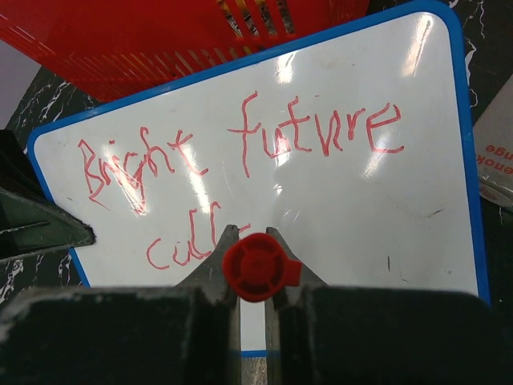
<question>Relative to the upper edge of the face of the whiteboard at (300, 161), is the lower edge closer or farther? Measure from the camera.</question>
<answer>Farther</answer>
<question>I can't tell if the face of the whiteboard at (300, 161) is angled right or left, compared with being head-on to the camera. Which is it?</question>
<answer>Left</answer>
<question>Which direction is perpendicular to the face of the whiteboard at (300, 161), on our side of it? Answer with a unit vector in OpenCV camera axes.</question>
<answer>[-0.27, 0.25, -0.93]</answer>
